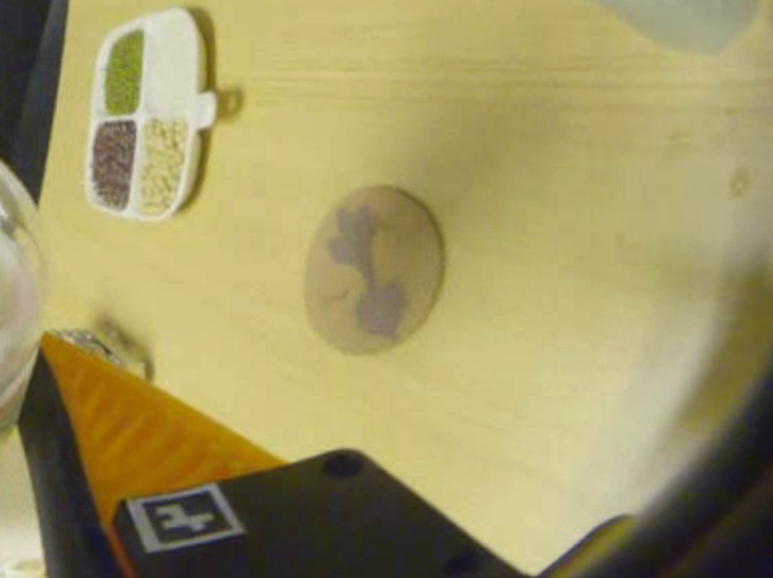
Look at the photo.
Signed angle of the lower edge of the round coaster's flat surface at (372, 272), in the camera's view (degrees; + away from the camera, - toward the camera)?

0

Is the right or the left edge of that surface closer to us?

right

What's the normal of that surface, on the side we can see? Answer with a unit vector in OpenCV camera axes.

x=-0.58, y=0.02, z=-0.81

